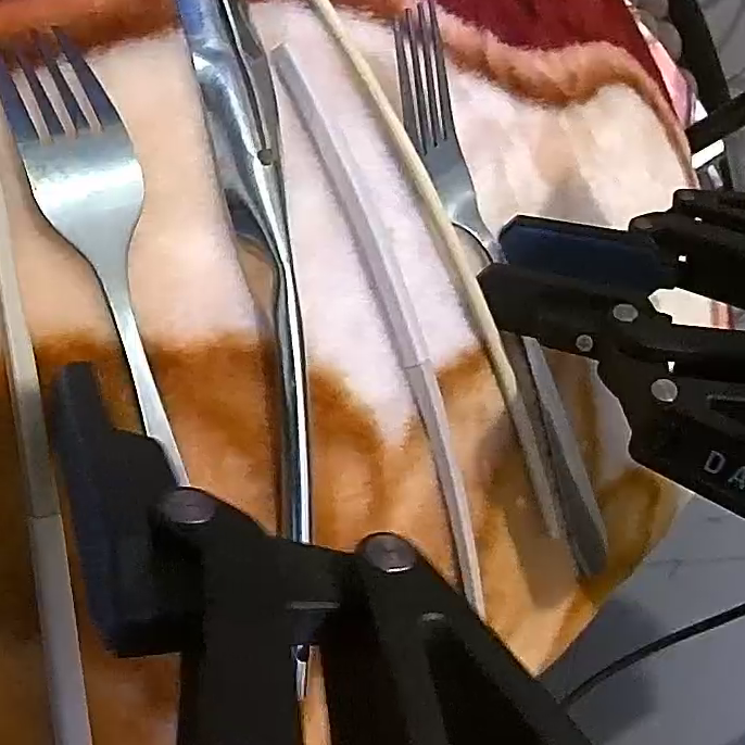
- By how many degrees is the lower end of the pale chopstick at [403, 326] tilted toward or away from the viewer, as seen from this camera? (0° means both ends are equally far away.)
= 7° away
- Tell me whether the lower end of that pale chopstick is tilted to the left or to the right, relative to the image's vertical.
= Right
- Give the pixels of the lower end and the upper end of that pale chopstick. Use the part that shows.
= [479, 618] and [278, 46]
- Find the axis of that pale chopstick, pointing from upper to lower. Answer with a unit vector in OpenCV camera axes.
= [0.36, 0.92, 0.15]
